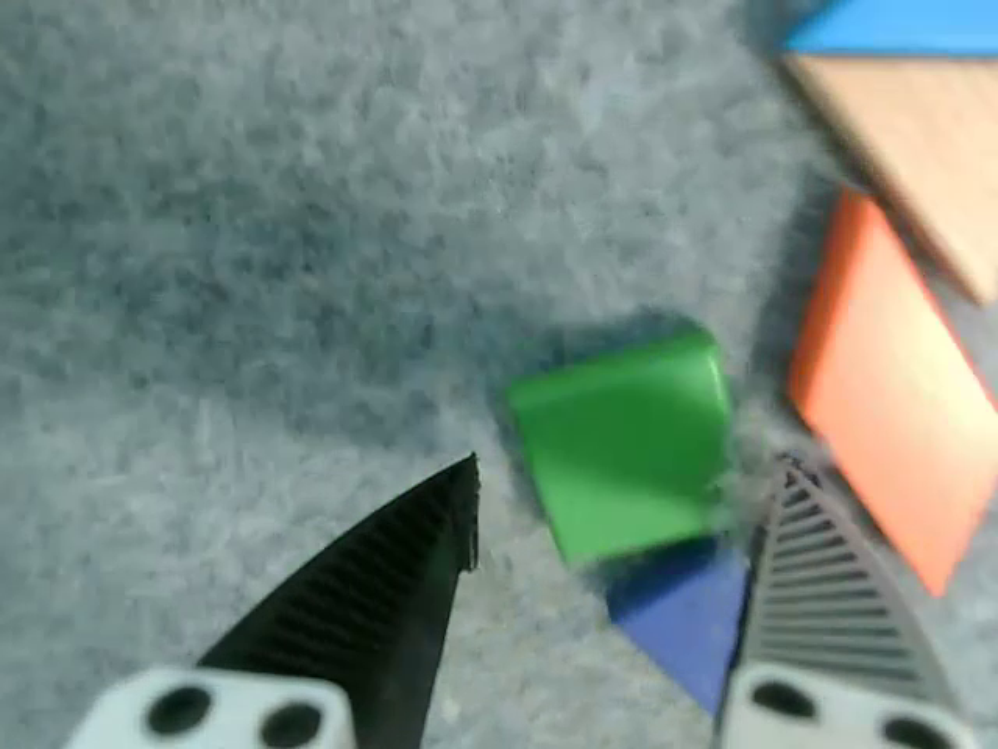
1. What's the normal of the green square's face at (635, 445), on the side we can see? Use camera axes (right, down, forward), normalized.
x=-0.06, y=0.38, z=-0.92
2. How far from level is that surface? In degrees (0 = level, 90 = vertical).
3°.
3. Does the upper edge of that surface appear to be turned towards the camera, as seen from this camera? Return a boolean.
True
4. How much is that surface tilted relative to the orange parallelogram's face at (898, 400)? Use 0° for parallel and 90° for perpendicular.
3°.
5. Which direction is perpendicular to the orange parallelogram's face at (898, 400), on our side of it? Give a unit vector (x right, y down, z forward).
x=-0.02, y=0.40, z=-0.92
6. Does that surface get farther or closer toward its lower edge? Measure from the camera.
Farther.
